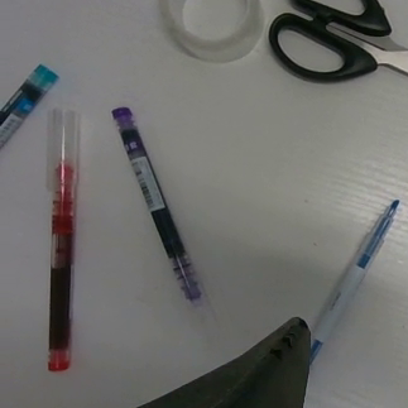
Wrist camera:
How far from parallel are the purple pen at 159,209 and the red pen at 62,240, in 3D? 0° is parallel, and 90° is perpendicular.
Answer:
22°.
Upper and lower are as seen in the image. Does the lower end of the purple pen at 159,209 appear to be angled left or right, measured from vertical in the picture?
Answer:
Right.
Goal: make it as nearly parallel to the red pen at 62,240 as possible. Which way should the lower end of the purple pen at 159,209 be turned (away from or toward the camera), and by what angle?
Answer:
Turn it away from the camera by 4°.
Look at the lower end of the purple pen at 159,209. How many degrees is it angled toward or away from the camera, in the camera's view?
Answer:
Toward by 7°.
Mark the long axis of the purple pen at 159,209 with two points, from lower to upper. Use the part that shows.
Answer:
196,302 and 119,108
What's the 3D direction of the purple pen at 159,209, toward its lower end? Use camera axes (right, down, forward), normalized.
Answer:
[0.33, 0.94, -0.10]
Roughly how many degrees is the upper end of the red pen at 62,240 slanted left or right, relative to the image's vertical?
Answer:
Right by 1°.
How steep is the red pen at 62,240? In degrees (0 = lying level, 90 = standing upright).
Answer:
1°.
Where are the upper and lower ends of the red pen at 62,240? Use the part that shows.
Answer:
65,110 and 59,370
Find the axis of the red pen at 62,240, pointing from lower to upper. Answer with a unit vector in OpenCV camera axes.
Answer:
[0.04, -1.00, 0.06]
